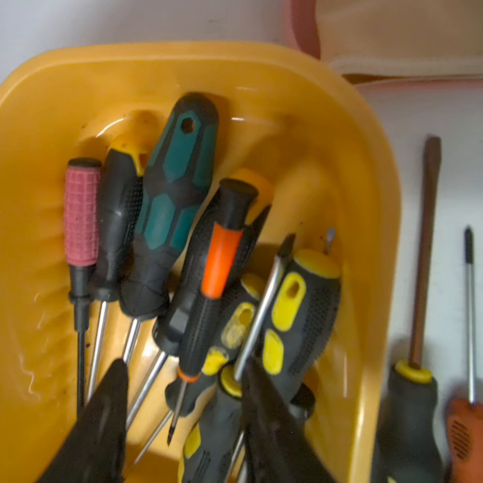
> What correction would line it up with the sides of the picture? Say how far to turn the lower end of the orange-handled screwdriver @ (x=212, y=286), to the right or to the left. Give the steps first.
Ends: lower (x=178, y=408); upper (x=241, y=180)
Result: turn it 16° right
